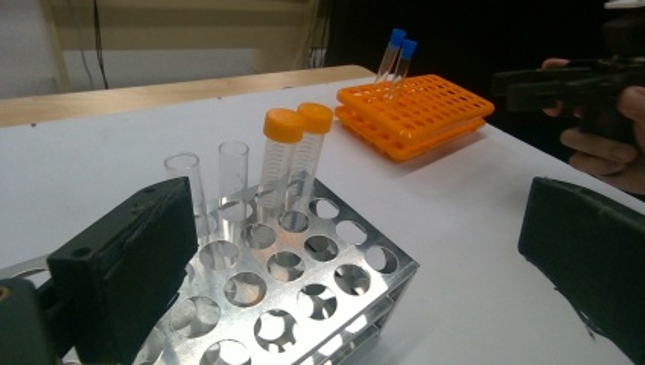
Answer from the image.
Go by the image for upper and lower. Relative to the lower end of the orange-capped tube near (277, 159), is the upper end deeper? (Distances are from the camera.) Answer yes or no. no
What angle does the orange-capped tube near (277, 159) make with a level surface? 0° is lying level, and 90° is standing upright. 89 deg
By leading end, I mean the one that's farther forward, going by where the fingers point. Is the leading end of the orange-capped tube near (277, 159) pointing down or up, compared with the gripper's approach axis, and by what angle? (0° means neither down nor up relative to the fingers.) 70 deg down
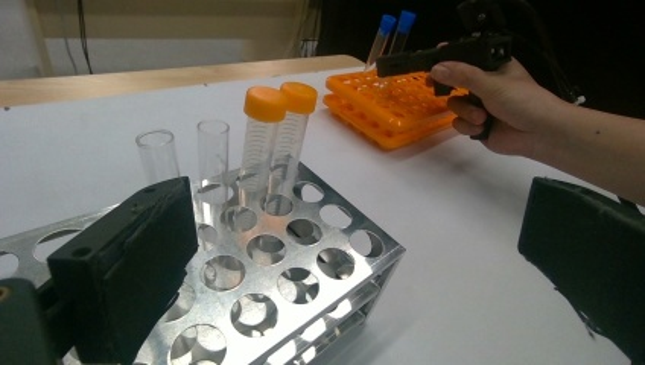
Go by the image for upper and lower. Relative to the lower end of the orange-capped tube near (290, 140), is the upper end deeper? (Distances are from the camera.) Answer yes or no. no
